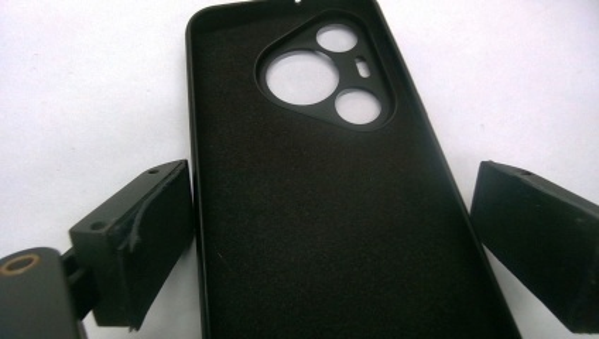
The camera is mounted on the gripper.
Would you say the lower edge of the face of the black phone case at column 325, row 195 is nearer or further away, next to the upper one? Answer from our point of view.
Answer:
Nearer
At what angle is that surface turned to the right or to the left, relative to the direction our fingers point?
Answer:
To the right by 2°
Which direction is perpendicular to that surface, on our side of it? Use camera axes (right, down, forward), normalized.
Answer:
x=0.02, y=-0.46, z=-0.89
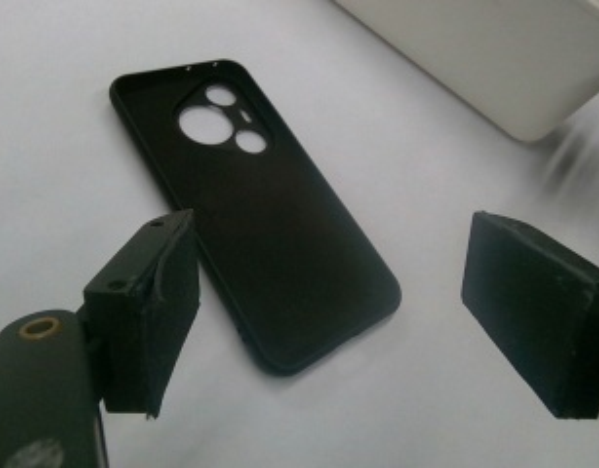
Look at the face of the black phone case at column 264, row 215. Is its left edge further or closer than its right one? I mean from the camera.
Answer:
Closer
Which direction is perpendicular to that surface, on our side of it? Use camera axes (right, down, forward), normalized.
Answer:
x=0.30, y=-0.52, z=-0.79
